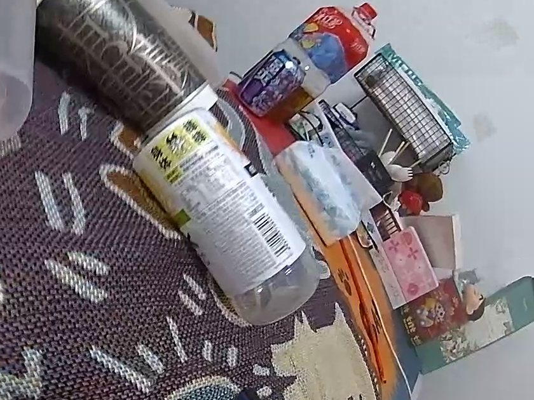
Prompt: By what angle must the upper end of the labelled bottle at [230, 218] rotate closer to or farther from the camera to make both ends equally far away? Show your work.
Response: Ends: upper [163, 126]; lower [289, 314]
Axis, lower to upper (right, down, forward): (-0.55, -0.83, -0.07)
Result: Turn it farther from the camera by 4 degrees

